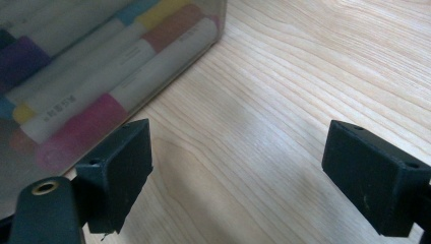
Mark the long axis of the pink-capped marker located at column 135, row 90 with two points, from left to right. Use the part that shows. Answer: column 41, row 166 and column 216, row 25
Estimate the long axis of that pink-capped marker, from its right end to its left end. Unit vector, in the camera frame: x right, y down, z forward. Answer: [-0.66, 0.68, -0.34]
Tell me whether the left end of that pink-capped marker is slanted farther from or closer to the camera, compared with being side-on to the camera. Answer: closer
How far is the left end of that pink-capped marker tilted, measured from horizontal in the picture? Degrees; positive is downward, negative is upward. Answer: 39
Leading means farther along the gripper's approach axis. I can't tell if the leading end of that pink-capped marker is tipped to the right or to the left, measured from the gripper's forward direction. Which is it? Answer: right
